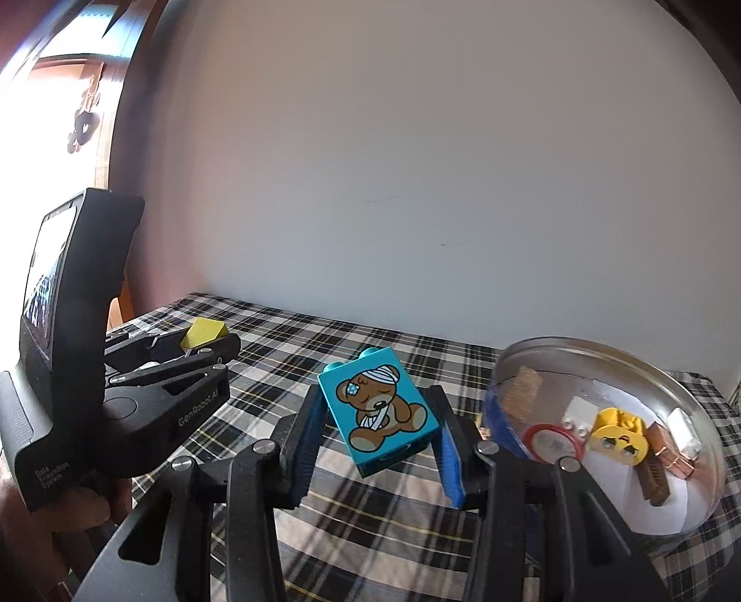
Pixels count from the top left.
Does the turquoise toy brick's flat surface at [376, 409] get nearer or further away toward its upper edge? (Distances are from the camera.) further away
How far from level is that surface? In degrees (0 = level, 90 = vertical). 27 degrees
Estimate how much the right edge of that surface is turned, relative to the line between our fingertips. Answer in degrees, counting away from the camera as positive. 1
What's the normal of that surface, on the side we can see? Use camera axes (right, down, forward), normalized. [0.02, -0.70, -0.71]
